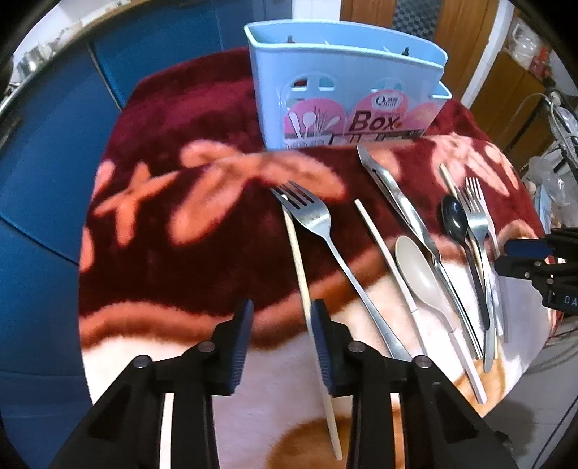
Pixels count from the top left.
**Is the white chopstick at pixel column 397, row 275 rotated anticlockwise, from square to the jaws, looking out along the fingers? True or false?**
true

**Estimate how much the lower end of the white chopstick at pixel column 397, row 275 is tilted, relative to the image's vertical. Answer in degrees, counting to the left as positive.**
-26

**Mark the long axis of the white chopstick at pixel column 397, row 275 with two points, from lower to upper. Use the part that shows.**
column 430, row 354 and column 355, row 199

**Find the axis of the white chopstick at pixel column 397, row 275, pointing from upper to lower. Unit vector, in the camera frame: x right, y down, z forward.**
[0.43, 0.86, -0.30]

